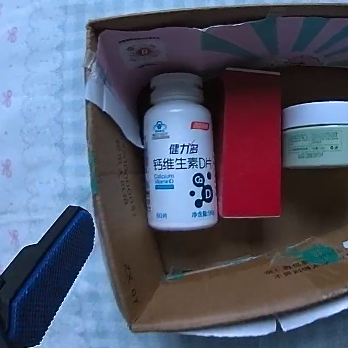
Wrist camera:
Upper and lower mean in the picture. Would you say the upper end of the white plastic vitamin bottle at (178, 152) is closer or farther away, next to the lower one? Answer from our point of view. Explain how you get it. Ends: upper (175, 72); lower (184, 231)
Axis, lower to upper (right, down, forward): x=-0.05, y=-1.00, z=0.08
Result: farther away
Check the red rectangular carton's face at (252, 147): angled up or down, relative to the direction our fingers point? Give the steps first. Normal (right, down, forward): x=0.00, y=-0.02, z=-1.00
Fingers: x=0.16, y=-0.43, z=0.89
Result: up
